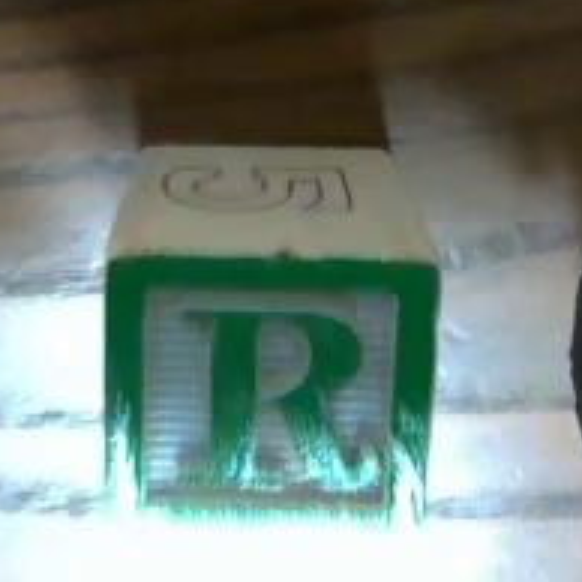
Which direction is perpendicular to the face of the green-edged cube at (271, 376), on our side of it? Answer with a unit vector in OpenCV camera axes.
x=0.07, y=0.43, z=-0.90
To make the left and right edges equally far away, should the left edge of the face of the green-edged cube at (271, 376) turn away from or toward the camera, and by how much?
Turn it 4° away from the camera
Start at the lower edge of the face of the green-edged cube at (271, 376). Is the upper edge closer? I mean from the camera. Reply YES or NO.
YES
